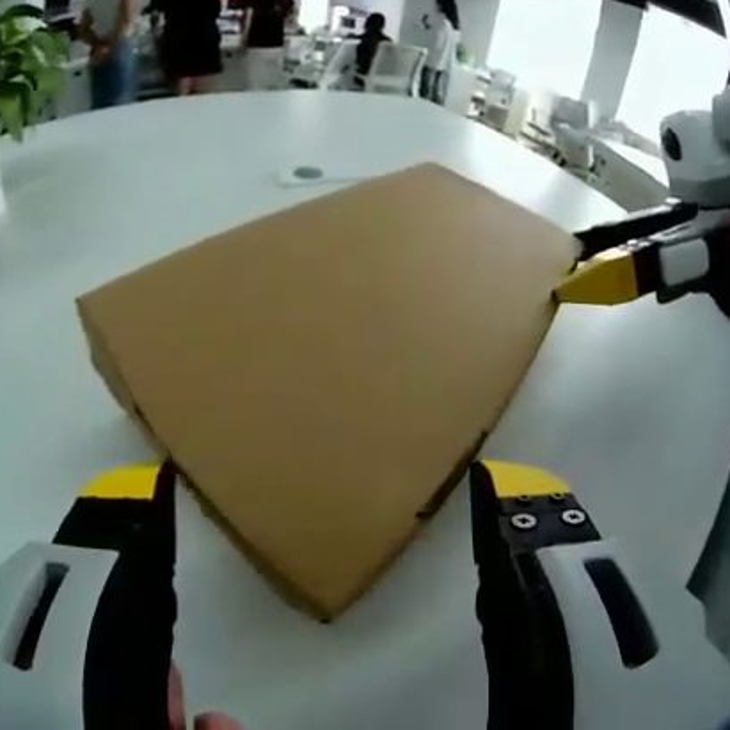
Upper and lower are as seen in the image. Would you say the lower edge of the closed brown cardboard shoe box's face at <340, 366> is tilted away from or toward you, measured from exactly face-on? toward
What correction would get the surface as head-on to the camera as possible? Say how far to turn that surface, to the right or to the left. turn it left by 10°
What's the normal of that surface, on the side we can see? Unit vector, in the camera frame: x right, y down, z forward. x=0.19, y=-0.61, z=-0.77
